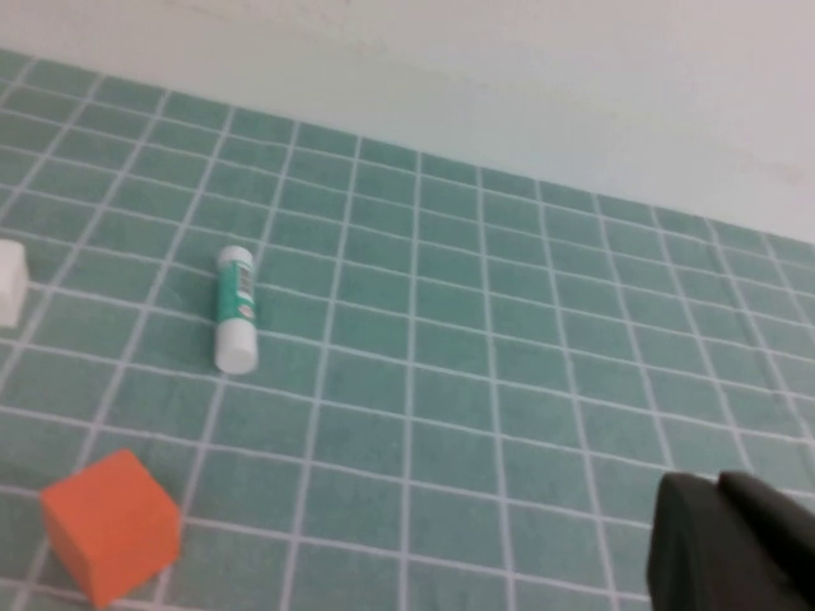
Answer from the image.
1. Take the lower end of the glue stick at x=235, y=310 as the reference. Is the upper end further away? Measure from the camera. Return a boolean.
True
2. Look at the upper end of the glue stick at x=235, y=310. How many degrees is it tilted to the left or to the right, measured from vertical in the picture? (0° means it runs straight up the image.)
0°.
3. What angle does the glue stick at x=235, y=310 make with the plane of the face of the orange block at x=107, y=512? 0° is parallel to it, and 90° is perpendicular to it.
1°.
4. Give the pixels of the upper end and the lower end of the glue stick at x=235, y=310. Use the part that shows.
x=235, y=246 and x=235, y=373
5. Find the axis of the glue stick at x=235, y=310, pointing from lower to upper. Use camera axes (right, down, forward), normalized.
x=-0.16, y=-0.68, z=0.72
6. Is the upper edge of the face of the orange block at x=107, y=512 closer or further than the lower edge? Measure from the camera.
Further.
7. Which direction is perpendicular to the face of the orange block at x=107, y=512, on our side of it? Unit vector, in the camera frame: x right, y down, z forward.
x=0.26, y=-0.71, z=-0.65
